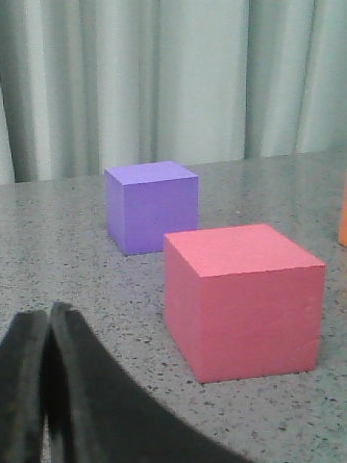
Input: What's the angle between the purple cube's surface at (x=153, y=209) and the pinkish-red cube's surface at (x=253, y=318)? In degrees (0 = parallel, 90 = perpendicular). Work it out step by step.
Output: Normal (right, down, forward): (0.35, 0.33, -0.88)
Other normal: (0.26, 0.34, -0.90)
Result: 5°
